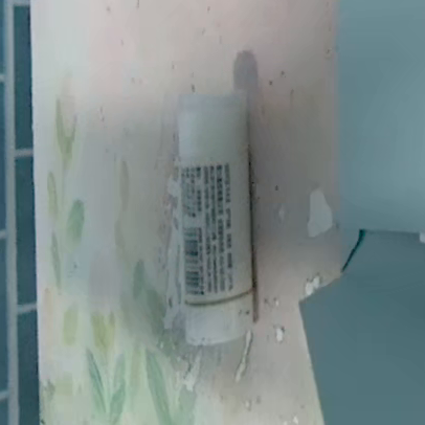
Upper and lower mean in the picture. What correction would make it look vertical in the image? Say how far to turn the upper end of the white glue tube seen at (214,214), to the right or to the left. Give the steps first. Ends: upper (209,92); lower (221,342)
Result: turn it 3 deg to the right
